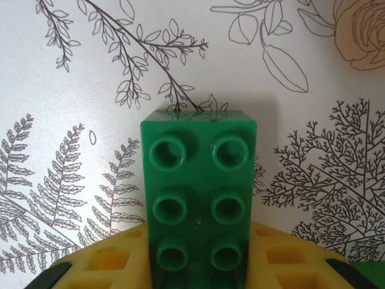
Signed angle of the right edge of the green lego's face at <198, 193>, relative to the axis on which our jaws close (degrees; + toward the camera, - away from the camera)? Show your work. Normal (right, down, forward): x=-0.01, y=0.25, z=-0.97
Line between the fingertips: x=1.00, y=-0.02, z=-0.01
Result: 0
